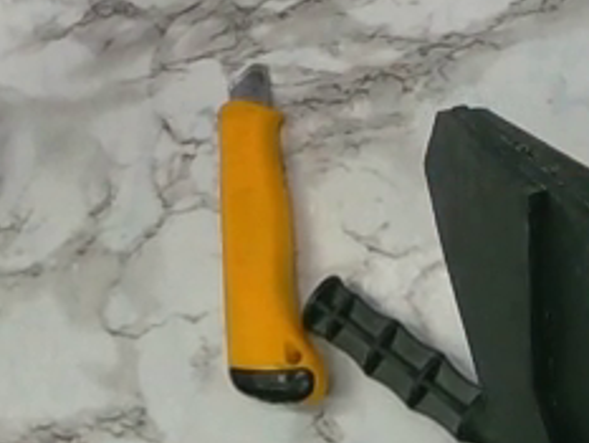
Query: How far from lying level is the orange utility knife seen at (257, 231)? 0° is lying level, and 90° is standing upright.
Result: 4 degrees
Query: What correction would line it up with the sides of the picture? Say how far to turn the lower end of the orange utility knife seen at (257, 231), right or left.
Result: turn it left by 6 degrees
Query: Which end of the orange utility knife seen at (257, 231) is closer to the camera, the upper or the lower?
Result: lower
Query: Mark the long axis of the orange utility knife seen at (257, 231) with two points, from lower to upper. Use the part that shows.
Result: (274, 405) and (240, 68)
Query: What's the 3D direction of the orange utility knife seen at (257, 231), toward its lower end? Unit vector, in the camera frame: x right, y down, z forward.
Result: x=0.11, y=0.93, z=-0.35
